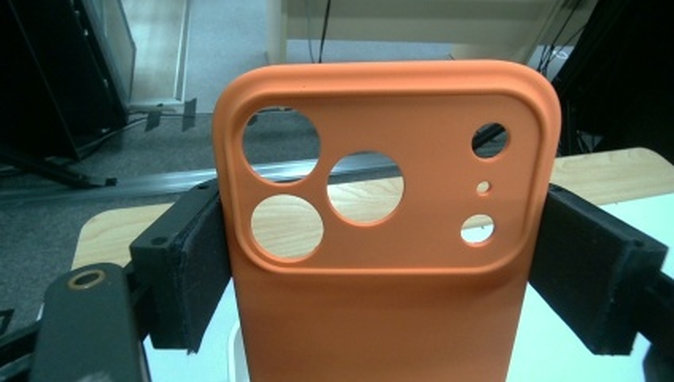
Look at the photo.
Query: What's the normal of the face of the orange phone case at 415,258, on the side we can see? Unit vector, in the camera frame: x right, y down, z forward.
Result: x=-0.01, y=0.38, z=-0.93
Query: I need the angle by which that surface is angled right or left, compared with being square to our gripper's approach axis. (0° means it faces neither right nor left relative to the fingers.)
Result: 0°.
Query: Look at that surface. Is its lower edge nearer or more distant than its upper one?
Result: More distant.
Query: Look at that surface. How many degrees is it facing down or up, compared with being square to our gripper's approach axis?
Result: 5° down.
